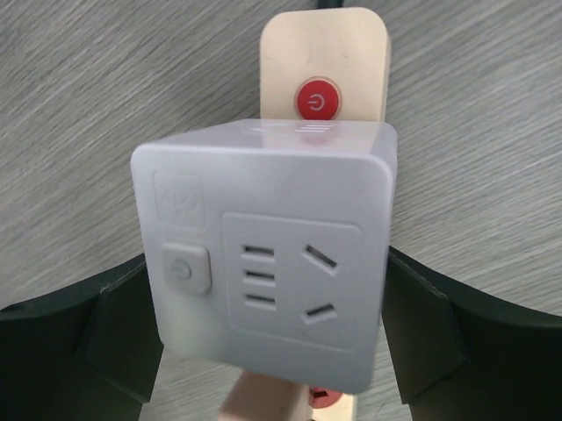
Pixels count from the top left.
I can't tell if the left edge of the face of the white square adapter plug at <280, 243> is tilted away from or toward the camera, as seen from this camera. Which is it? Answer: Away
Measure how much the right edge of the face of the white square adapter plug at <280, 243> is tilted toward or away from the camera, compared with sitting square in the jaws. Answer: Toward by 15°
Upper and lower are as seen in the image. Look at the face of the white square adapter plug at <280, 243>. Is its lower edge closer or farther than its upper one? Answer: Farther
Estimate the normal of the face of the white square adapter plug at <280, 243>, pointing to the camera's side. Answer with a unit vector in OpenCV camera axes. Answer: x=-0.26, y=0.32, z=-0.91
